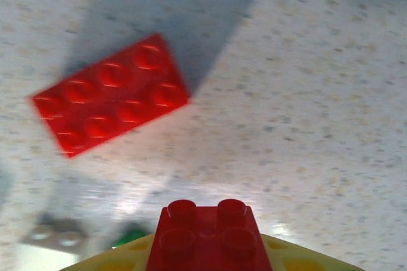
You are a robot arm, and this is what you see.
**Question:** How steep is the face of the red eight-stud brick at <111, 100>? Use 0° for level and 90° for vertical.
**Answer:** 1°

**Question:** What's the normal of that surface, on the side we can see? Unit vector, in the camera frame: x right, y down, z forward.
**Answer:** (0.02, 0.23, -0.97)

